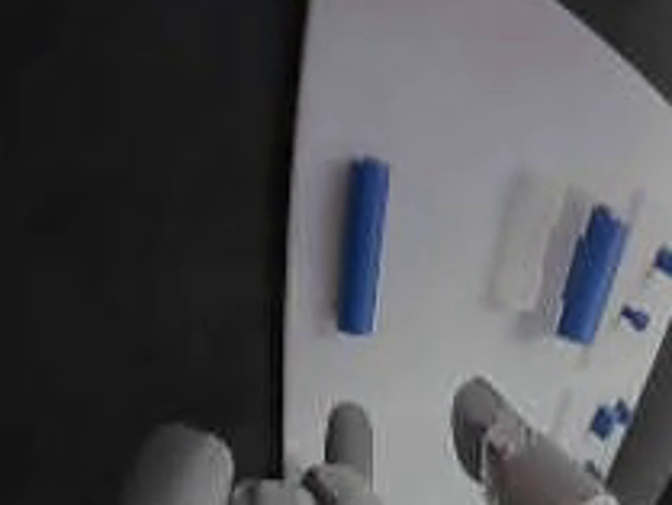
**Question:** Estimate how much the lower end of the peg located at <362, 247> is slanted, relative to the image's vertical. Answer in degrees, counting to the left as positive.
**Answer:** 5

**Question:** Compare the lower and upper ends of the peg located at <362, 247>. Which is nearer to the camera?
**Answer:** upper

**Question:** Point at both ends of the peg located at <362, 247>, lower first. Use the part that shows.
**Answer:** <355, 335> and <371, 158>

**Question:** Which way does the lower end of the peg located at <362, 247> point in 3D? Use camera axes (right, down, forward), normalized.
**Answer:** x=-0.08, y=0.98, z=0.16

